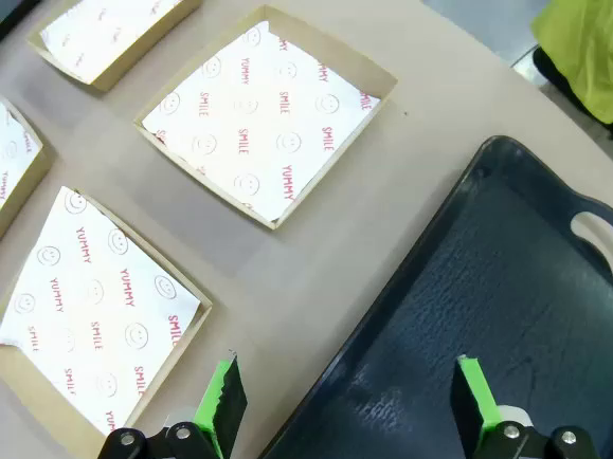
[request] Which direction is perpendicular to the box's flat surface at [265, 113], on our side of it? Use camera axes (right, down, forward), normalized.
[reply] (0.04, -0.25, -0.97)
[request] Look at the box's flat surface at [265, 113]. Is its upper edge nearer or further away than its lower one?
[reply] Further away.
